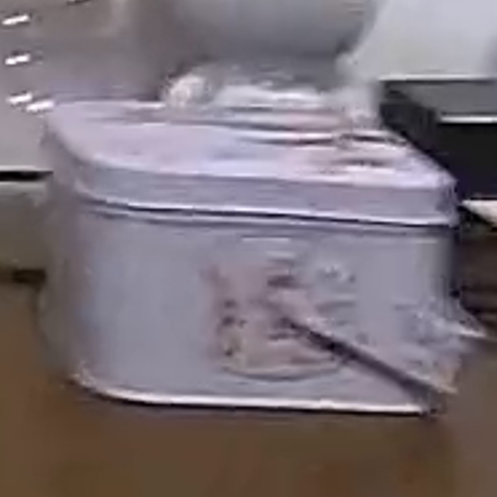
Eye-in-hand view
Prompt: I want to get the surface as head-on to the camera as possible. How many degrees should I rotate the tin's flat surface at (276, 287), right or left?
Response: Turn it 17° left.

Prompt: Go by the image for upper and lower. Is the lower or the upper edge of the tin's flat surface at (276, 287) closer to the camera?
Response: The upper edge.

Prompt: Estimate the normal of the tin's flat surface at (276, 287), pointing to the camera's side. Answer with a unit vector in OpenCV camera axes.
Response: x=0.27, y=0.22, z=-0.94

